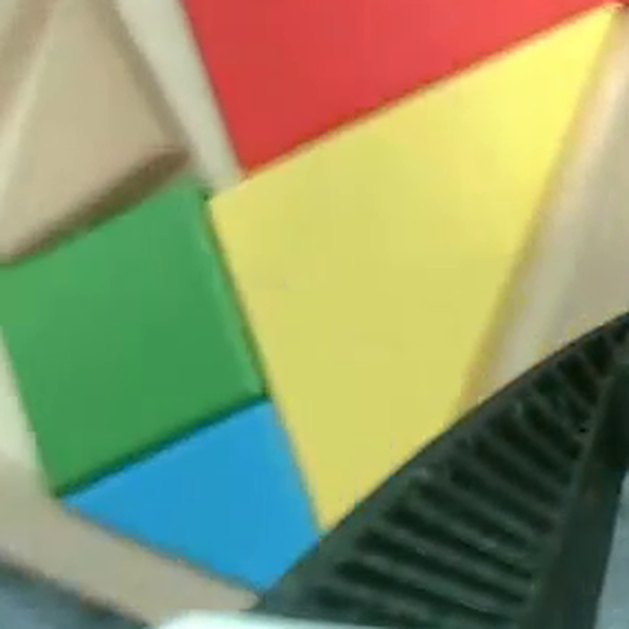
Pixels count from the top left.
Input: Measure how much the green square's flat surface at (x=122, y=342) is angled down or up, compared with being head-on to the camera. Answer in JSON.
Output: {"direction": "up", "degrees": 3}
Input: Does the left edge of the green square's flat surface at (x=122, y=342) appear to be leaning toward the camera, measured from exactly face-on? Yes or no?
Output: No.
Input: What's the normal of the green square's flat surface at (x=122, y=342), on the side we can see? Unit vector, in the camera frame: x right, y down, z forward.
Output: x=-0.45, y=-0.05, z=-0.89
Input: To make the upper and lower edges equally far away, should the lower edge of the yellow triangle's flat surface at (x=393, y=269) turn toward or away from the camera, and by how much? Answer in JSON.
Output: {"turn": "away", "degrees": 6}
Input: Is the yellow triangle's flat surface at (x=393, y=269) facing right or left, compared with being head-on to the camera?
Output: Left.
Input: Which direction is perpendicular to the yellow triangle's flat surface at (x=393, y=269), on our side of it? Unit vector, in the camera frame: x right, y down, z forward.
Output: x=-0.44, y=-0.05, z=-0.89
